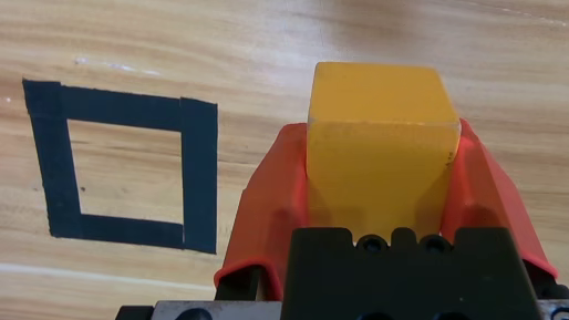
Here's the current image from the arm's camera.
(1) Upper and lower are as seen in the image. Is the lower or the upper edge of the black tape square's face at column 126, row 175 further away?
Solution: The lower edge.
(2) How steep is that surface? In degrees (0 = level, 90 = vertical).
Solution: 0 degrees.
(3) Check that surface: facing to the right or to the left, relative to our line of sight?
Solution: To the left.
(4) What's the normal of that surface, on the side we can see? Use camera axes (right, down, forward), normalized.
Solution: [-0.15, 0.50, -0.85]
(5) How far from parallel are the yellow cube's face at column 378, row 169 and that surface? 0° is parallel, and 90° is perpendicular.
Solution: 4 degrees.
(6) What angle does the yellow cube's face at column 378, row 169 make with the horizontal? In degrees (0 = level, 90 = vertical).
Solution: 4 degrees.
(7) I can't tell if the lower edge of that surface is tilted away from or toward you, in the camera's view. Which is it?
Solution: Away from me.
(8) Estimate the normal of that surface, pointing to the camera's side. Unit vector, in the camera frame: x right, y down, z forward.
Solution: [-0.10, 0.55, -0.83]
